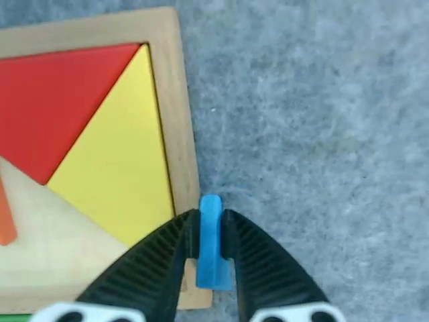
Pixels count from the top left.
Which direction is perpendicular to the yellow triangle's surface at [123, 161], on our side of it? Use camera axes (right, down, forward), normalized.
(-0.09, 0.27, -0.96)
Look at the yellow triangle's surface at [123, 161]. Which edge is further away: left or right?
Left.
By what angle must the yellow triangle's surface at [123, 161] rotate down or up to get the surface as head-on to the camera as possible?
Turn it up by 17°.
